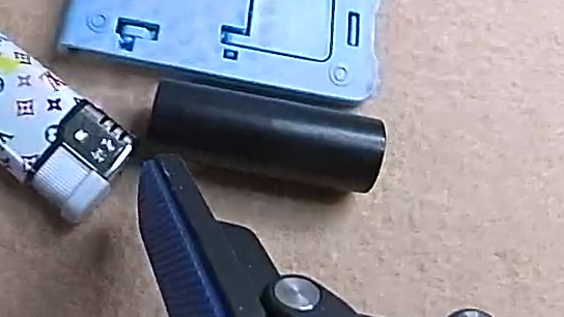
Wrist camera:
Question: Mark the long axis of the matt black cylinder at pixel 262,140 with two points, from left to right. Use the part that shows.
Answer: 141,111 and 382,166

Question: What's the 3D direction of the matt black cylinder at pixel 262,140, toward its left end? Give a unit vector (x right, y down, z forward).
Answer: x=-0.96, y=-0.23, z=-0.16

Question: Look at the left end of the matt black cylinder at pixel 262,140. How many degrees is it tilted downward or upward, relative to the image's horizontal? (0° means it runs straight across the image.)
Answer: 13° up.

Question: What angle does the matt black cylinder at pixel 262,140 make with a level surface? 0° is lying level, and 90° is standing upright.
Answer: 1°.

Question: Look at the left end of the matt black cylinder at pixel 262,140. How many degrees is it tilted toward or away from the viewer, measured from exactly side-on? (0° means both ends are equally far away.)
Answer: 7° toward.

